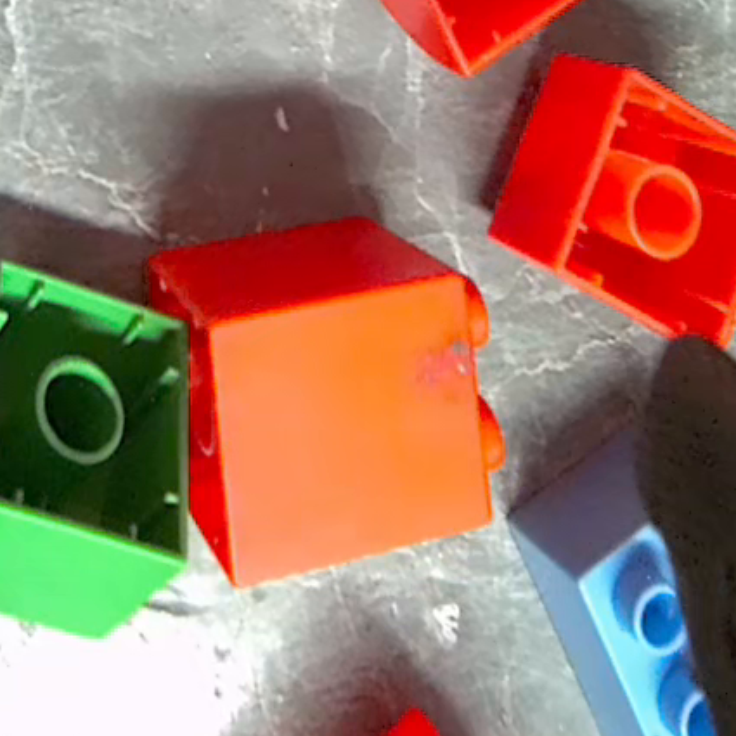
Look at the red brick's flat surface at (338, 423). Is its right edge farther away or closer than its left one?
farther away
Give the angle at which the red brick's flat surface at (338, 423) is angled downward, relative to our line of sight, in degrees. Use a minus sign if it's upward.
22
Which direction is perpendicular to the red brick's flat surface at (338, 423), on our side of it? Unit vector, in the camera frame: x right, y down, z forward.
(0.42, 0.31, -0.85)
